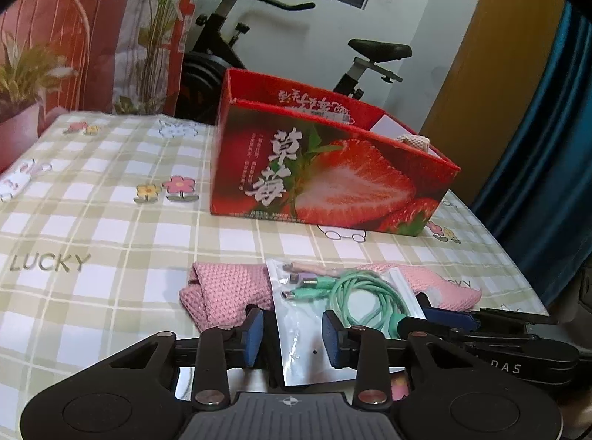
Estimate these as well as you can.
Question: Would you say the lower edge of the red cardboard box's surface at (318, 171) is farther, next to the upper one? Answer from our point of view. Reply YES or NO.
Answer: YES

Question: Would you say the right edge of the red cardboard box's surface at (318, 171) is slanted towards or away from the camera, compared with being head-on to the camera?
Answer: Away

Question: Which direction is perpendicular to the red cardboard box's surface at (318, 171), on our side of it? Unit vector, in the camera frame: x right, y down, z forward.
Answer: [0.21, 0.63, -0.75]

